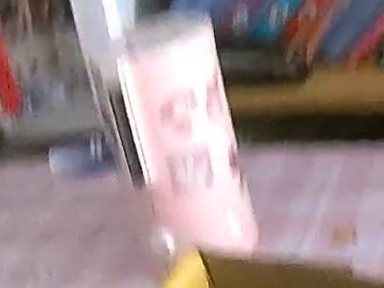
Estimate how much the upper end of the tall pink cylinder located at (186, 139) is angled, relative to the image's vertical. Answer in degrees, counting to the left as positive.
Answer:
15
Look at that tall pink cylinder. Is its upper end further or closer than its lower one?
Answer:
closer
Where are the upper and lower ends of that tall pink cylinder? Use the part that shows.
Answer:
(157, 16) and (222, 261)
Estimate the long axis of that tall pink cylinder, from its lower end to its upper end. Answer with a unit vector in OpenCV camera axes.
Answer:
[-0.26, -0.89, -0.38]
